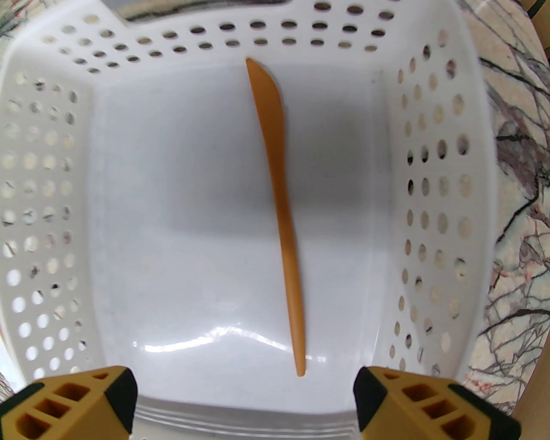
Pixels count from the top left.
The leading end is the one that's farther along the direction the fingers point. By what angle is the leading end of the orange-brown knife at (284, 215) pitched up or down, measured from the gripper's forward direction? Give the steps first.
Ends: upper (259, 56); lower (300, 376)
Axis, lower to upper (right, down, forward): x=-0.13, y=-0.99, z=-0.07
Fingers: x=-0.08, y=-0.45, z=0.89
Result: Up by 67°
